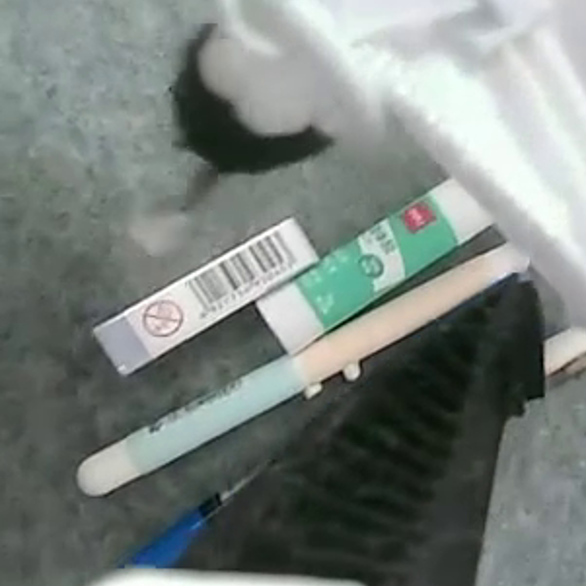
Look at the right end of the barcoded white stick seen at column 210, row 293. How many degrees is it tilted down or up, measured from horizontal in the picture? 30° up.
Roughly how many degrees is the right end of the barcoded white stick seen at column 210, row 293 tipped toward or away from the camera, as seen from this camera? 4° toward the camera.
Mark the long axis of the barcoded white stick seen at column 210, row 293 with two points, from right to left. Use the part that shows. column 306, row 237 and column 105, row 354
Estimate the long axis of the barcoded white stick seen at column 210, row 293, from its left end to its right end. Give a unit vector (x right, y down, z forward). [0.85, -0.53, -0.01]
